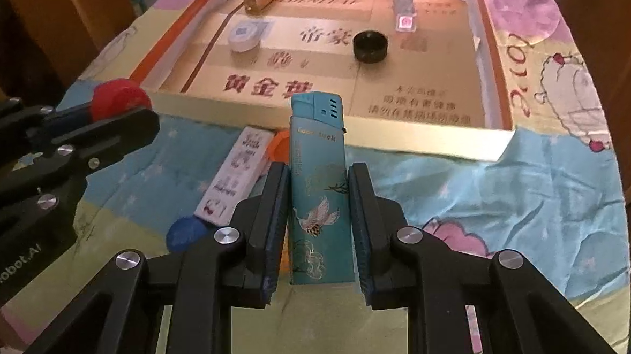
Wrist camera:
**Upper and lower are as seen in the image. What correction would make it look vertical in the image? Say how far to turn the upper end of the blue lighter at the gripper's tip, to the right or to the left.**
turn it 1° to the right

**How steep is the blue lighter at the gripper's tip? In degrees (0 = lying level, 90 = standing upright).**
7°

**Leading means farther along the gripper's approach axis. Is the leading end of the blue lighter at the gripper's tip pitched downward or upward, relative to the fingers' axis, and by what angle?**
38° upward

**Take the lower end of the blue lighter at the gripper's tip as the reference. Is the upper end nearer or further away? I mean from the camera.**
further away

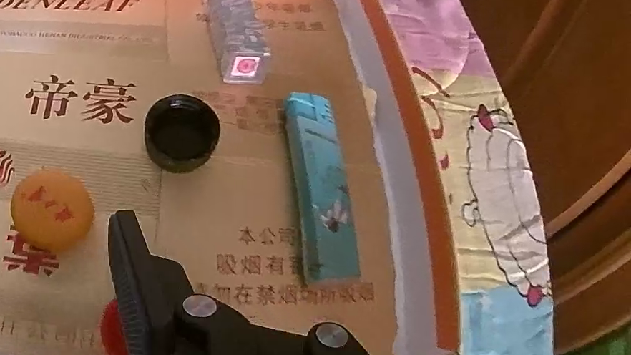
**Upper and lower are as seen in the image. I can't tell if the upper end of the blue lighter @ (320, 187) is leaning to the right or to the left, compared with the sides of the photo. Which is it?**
to the left

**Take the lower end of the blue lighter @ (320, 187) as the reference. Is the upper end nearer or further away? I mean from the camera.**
further away

